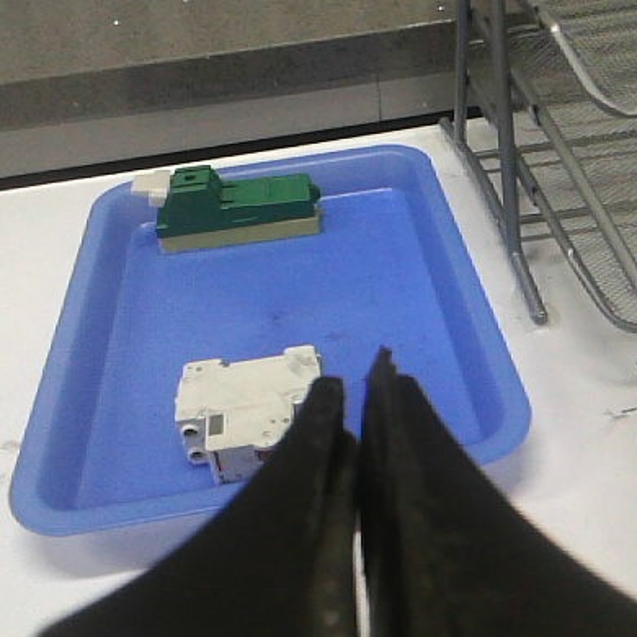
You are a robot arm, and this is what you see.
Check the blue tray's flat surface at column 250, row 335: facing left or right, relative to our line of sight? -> left
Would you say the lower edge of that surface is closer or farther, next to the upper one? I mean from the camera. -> closer
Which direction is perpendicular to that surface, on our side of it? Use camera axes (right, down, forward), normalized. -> [-0.14, -0.76, -0.64]
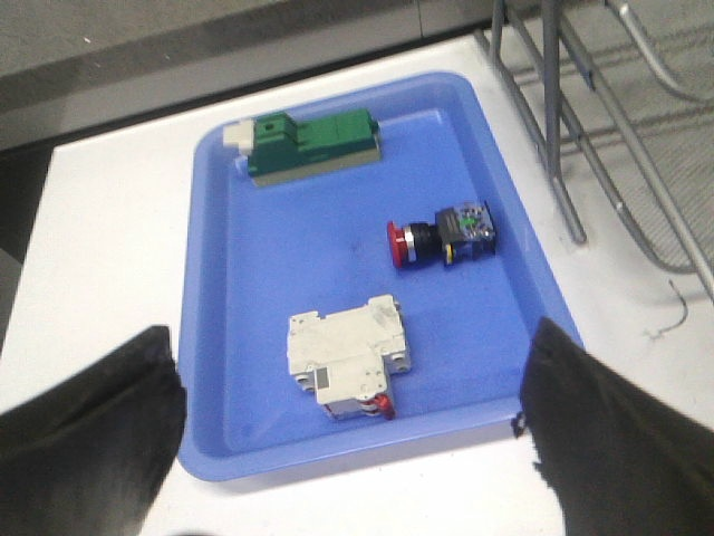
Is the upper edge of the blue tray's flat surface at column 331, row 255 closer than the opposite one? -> no
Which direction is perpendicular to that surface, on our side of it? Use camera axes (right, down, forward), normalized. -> [-0.21, -0.54, -0.81]
